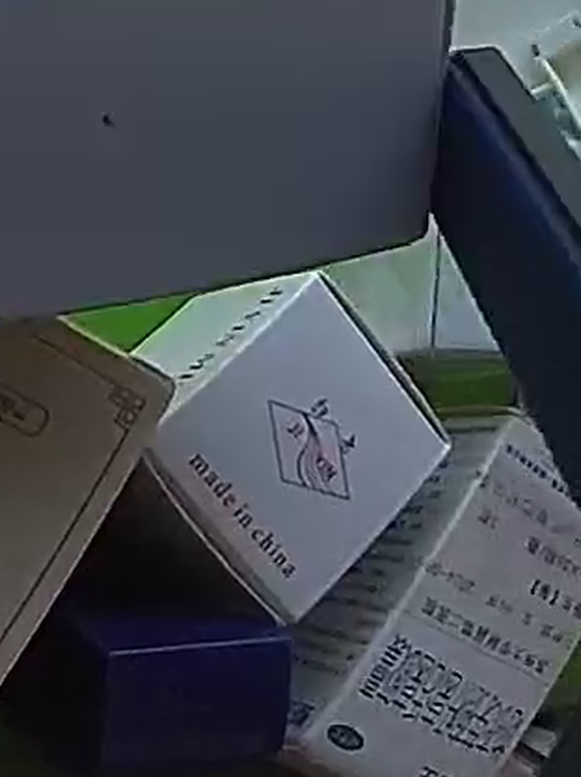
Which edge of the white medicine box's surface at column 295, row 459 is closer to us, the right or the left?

the left edge

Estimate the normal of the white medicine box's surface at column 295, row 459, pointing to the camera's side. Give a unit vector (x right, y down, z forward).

[0.55, -0.04, -0.84]

